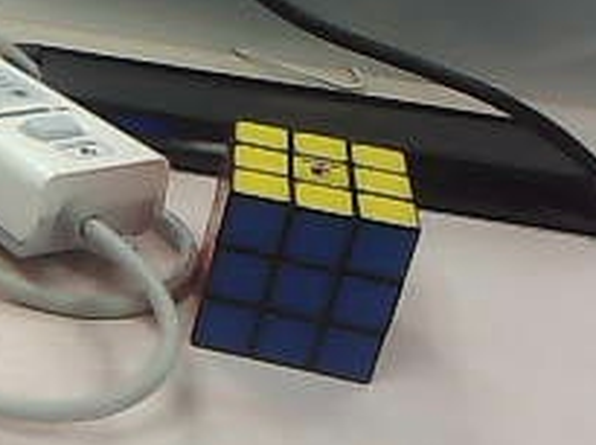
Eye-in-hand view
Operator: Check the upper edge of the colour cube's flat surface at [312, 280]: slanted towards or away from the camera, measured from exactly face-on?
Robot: Towards
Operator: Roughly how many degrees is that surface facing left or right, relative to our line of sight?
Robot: 2 deg right
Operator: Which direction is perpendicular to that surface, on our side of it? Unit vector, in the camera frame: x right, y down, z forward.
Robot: x=0.03, y=0.47, z=-0.88
